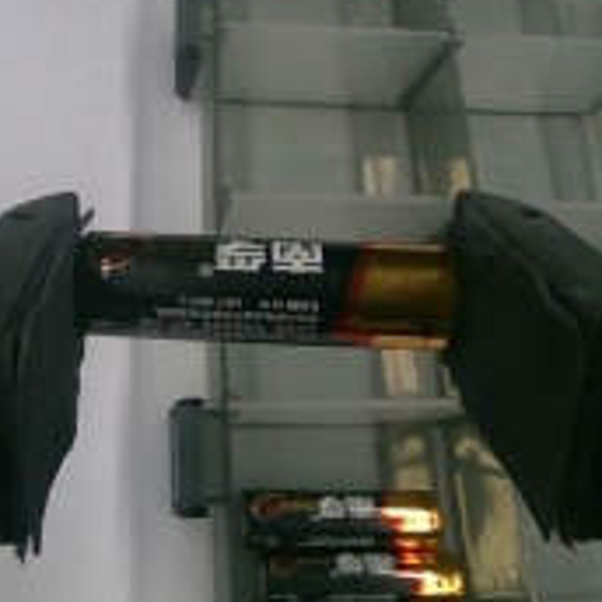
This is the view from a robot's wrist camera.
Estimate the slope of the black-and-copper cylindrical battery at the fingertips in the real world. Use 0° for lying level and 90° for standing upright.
9 degrees
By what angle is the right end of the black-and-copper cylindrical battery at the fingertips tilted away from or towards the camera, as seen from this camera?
1 degree away
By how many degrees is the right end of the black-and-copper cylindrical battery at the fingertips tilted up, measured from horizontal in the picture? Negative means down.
-2
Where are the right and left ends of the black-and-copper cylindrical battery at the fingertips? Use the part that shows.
453,300 and 76,285
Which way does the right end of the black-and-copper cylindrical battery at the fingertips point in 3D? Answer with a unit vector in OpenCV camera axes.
[1.00, 0.03, 0.07]
